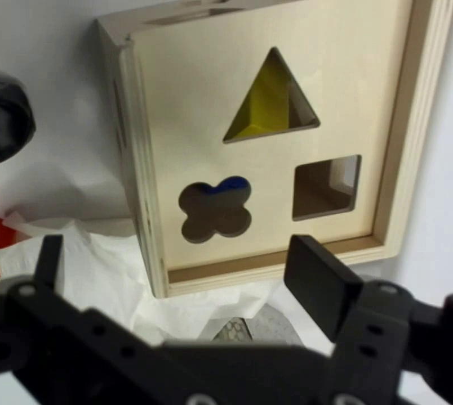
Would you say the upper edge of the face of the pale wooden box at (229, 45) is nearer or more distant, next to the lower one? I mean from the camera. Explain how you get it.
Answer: Normal (right, down, forward): [0.31, 0.50, -0.81]
Result: nearer
